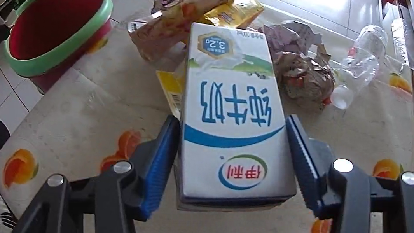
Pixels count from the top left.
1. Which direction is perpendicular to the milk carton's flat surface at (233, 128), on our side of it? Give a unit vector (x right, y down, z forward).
x=0.11, y=-0.45, z=-0.89
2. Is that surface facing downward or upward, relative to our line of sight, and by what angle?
up by 25°
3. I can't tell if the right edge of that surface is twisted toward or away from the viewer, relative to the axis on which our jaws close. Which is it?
away
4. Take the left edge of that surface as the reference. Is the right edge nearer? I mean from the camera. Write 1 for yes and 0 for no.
0
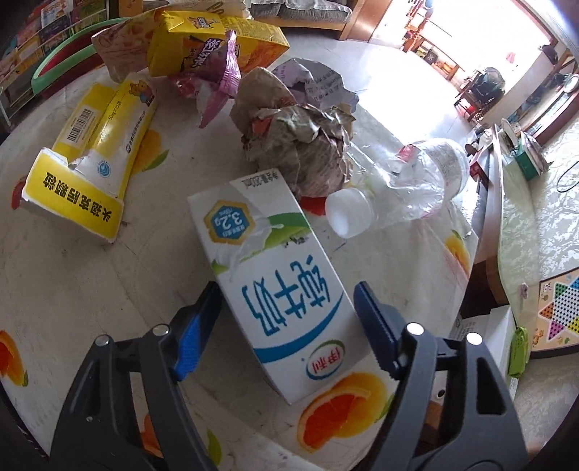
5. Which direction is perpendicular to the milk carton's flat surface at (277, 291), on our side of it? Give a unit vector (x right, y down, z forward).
x=0.23, y=-0.31, z=-0.92
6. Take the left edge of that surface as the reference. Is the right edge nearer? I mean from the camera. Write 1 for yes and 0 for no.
0
